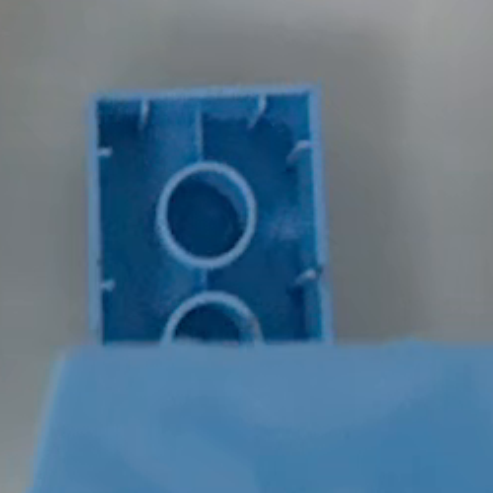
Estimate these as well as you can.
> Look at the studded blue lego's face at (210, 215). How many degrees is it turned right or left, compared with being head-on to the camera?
1° right.
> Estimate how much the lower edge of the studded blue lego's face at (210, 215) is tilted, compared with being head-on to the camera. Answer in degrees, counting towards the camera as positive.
9
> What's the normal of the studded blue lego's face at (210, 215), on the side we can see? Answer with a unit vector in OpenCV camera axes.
x=0.05, y=-0.14, z=-0.99
